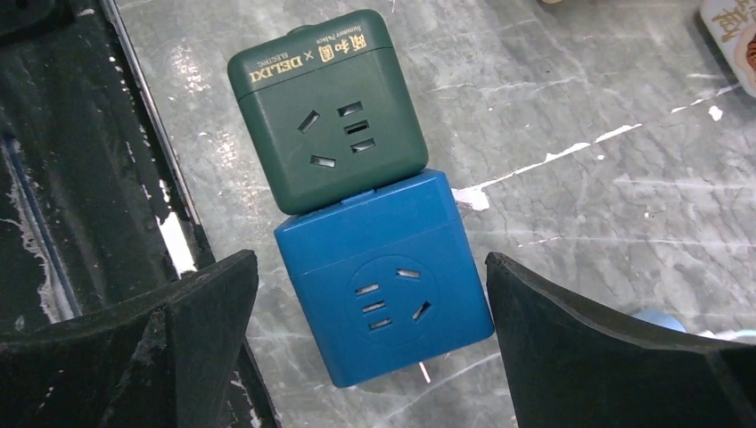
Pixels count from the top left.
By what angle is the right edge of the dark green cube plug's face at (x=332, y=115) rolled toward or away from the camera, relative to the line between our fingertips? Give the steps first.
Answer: Normal (right, down, forward): [0.00, 0.10, -1.00]
Line between the fingertips: [1.00, 0.00, -0.02]
Result: Away from the camera by 1 degree
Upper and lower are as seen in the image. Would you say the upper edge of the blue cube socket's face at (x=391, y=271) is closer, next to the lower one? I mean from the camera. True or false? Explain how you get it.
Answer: Normal (right, down, forward): [0.03, 0.14, -0.99]
Result: True
